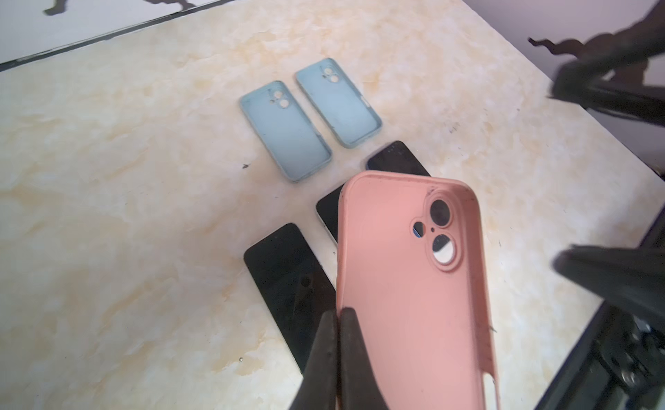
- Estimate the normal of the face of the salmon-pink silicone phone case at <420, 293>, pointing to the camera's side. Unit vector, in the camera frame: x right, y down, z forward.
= [0.30, -0.15, -0.94]
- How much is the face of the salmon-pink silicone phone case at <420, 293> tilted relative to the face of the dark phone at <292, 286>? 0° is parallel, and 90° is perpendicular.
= 13 degrees
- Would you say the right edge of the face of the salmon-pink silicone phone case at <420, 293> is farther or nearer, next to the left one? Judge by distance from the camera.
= Farther
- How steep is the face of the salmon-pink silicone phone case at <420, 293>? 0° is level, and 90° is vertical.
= 15 degrees
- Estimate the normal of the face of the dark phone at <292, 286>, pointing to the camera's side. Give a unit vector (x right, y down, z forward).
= [0.13, -0.32, -0.94]
